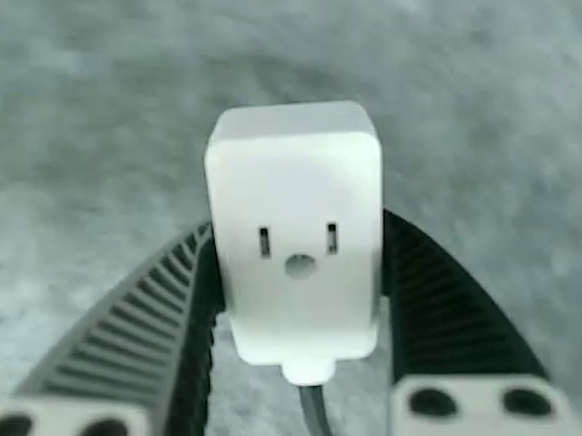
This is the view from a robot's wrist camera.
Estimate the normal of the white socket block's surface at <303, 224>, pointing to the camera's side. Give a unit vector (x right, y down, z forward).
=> [-0.05, 0.51, -0.86]
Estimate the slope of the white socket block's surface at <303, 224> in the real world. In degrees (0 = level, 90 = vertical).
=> 3 deg
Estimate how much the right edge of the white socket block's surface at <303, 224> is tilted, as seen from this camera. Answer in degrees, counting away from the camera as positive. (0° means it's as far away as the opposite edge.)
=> -2
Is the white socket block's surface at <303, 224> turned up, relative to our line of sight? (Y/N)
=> N
